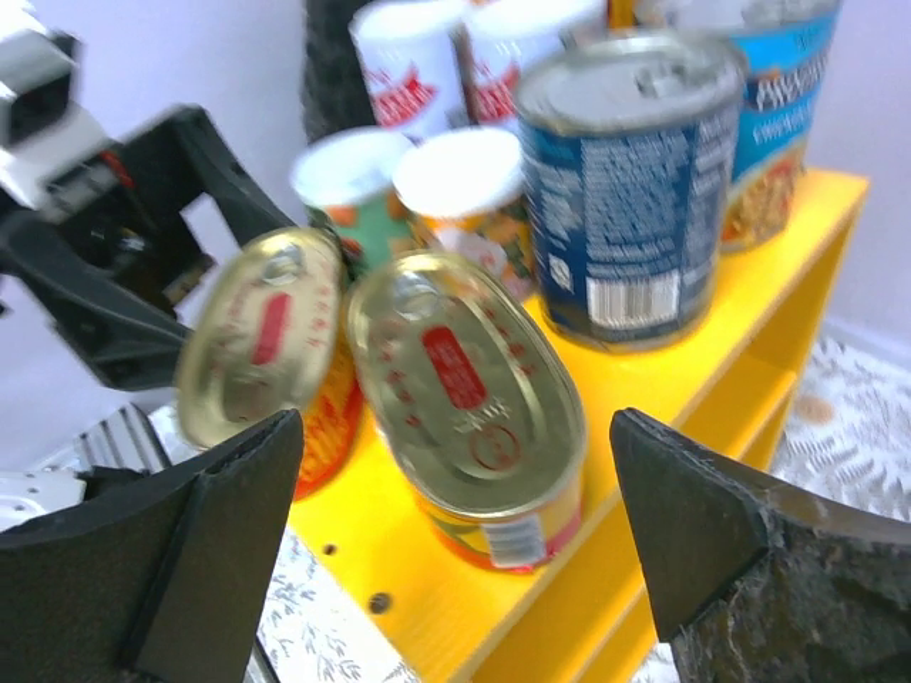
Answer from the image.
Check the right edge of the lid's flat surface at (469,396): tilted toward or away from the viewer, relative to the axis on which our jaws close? Toward
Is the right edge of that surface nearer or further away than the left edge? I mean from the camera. Nearer
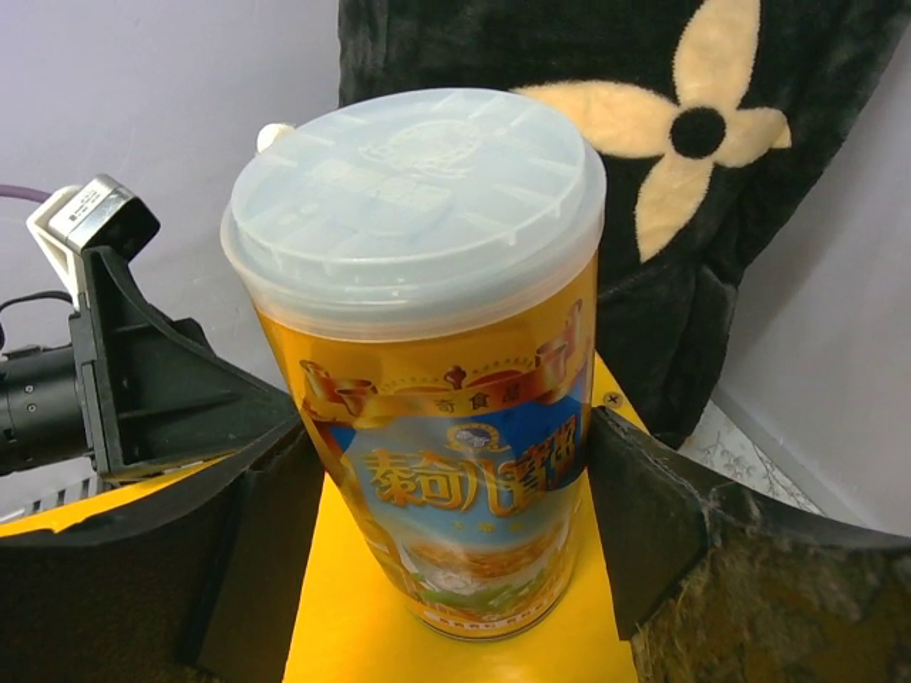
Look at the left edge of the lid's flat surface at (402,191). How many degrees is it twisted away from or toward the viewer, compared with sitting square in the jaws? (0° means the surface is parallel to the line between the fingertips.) Away by 5°
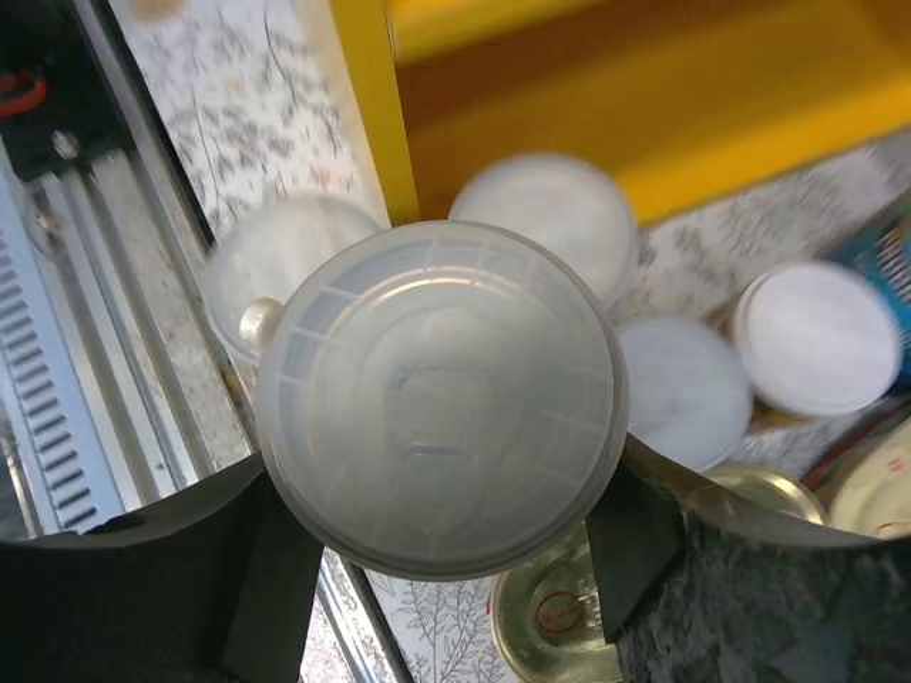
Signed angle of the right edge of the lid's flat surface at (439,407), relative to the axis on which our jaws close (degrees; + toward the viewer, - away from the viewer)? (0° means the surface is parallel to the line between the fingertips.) -1
